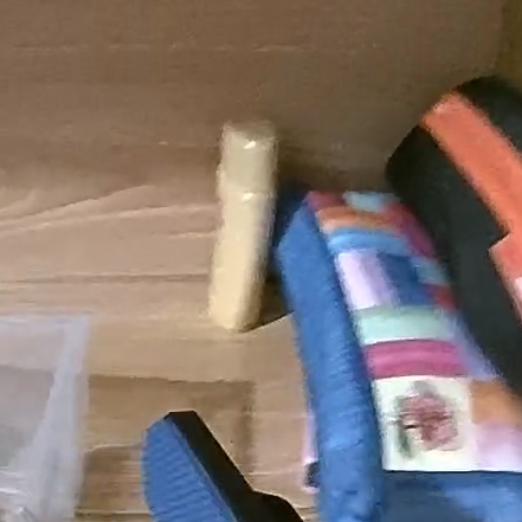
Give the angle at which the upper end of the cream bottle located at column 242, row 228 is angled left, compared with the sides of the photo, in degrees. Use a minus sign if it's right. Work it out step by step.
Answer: Ends: upper column 250, row 122; lower column 229, row 333
Result: -6
